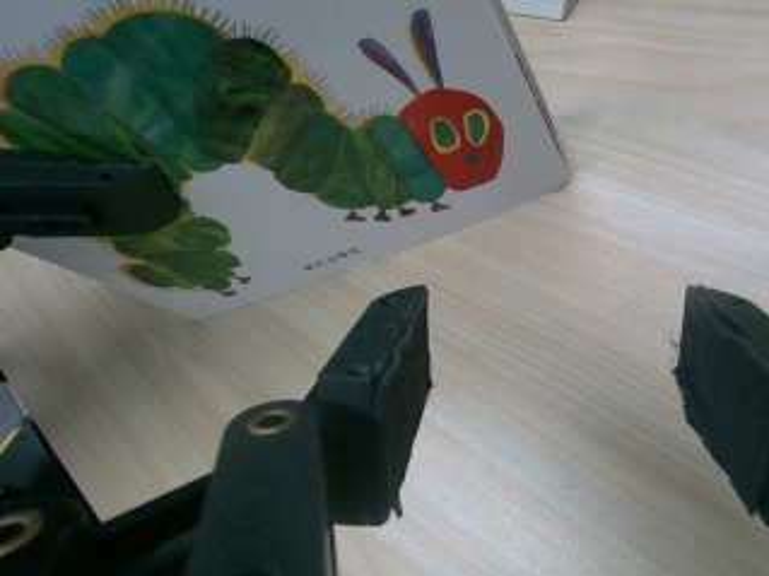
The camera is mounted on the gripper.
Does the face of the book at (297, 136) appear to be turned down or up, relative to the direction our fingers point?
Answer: Down
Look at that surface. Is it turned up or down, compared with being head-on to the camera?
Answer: Down
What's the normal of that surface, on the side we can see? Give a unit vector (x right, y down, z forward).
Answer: (0.03, 0.85, -0.52)
